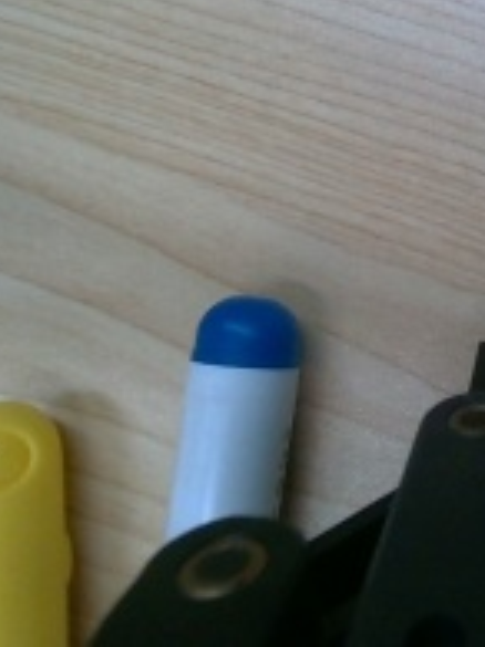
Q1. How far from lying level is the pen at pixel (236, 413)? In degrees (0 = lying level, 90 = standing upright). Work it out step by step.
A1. Ends: upper (254, 296); lower (217, 540)
Axis, lower to upper (right, down, forward): [0.12, -0.99, -0.09]
Up: [-0.47, 0.01, -0.89]
Result: 1 deg

